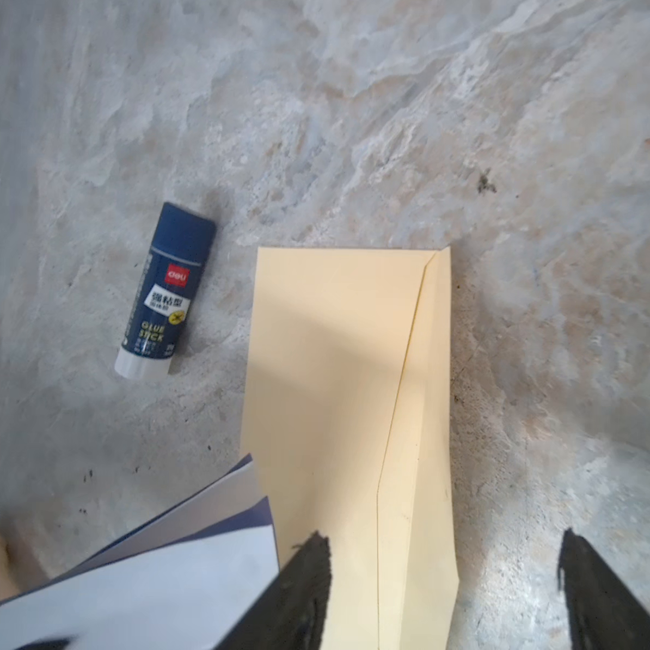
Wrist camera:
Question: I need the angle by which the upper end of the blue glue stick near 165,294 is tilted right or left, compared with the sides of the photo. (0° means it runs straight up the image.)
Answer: 18° right

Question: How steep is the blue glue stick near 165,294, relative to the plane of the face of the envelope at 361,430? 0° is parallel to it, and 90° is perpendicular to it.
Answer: 0°

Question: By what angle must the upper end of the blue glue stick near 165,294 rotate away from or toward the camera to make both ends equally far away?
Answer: turn it 15° away from the camera

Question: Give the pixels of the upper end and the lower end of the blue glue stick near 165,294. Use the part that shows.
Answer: 191,212 and 138,379

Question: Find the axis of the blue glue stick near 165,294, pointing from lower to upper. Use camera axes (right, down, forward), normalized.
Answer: (0.36, -0.91, -0.20)

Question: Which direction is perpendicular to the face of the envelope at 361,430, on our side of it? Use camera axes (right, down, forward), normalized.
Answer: (-0.62, -0.07, -0.78)

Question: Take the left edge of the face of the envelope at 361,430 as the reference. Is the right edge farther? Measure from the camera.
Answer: no

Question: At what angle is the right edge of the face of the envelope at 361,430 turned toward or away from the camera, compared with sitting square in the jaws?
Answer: 21° toward

